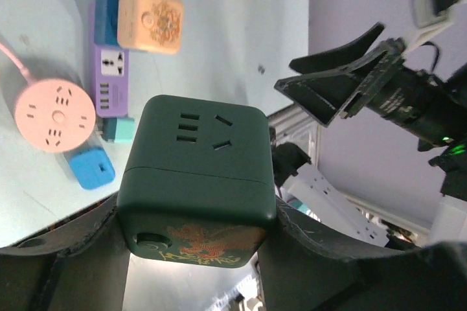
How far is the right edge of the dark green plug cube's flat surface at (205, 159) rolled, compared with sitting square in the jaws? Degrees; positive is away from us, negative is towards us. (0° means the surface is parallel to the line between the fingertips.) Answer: 5
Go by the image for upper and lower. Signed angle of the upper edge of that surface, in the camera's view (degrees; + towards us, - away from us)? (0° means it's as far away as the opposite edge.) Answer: -34
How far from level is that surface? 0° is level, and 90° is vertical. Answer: 60 deg
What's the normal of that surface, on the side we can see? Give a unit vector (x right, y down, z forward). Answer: [0.19, -0.57, -0.80]
